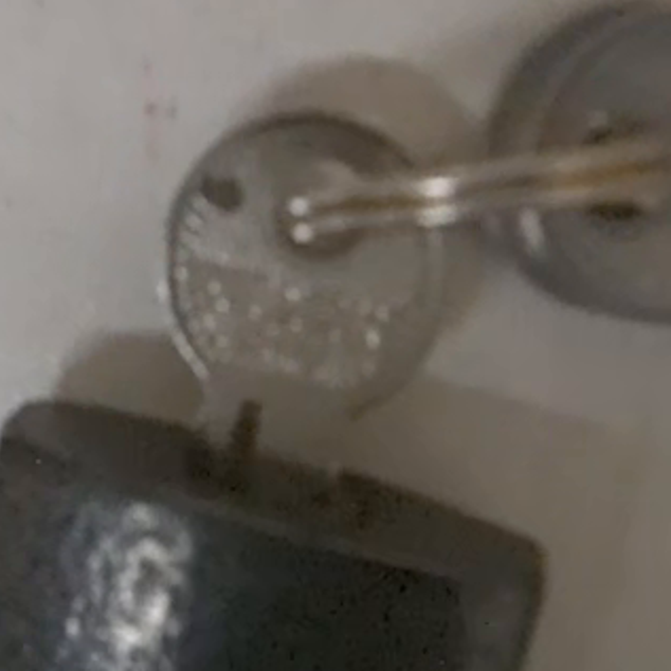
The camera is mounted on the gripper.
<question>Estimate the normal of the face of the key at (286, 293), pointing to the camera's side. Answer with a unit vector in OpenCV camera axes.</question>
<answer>(0.04, 0.21, -0.98)</answer>
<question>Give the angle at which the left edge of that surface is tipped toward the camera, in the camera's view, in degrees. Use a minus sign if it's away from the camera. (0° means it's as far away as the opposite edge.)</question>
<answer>0</answer>
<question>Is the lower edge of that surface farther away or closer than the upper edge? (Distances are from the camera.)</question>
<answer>farther away</answer>
